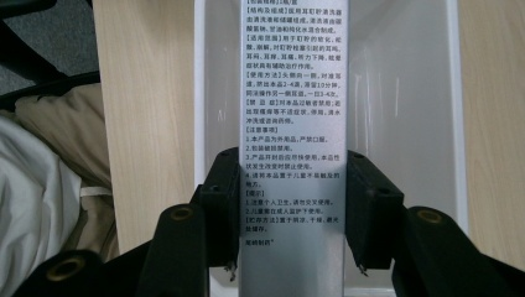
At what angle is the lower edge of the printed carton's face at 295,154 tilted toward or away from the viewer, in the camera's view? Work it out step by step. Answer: Normal (right, down, forward): (0.03, 0.01, -1.00)
Result: Away by 2 degrees
